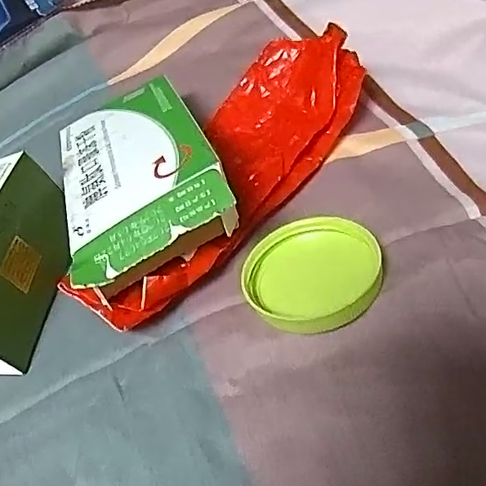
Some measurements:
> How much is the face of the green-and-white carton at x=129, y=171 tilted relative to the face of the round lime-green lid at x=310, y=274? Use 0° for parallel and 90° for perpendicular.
4 degrees
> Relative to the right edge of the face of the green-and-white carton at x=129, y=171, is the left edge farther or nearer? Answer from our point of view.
farther
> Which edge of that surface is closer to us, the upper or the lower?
lower
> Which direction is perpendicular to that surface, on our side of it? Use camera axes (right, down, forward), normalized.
(-0.37, -0.65, -0.67)
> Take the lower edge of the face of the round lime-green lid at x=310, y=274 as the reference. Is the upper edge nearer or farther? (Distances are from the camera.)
farther
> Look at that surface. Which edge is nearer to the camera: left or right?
right
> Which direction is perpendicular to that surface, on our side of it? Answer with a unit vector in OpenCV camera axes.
(-0.35, -0.60, -0.72)
